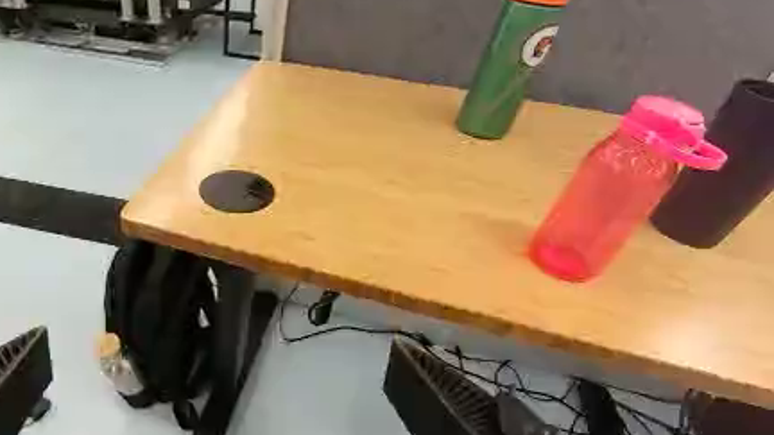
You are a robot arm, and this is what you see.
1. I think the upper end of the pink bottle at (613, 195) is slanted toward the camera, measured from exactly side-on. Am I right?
yes
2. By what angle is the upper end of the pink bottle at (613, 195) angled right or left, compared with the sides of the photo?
right by 38 degrees
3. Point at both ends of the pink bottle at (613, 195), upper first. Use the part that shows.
(684, 103) and (550, 273)
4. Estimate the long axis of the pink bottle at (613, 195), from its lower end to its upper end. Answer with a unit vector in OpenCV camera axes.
x=0.28, y=-0.77, z=-0.57
